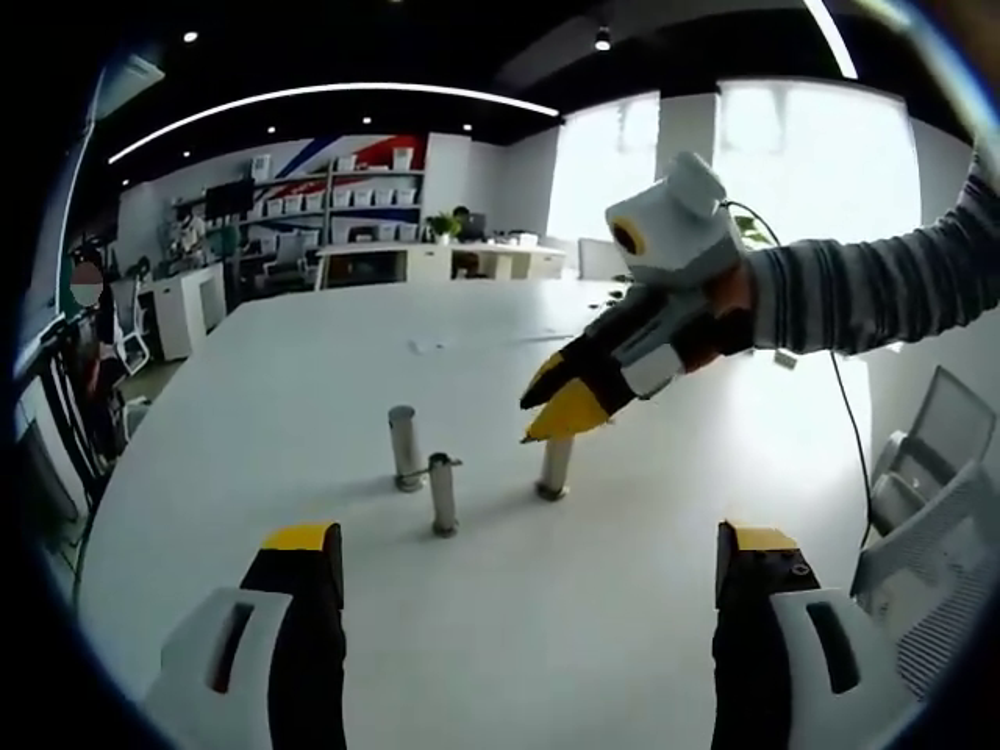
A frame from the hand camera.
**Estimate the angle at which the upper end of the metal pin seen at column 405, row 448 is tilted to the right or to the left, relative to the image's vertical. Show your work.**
Ends: upper column 400, row 405; lower column 411, row 491
Result: 7 degrees to the left

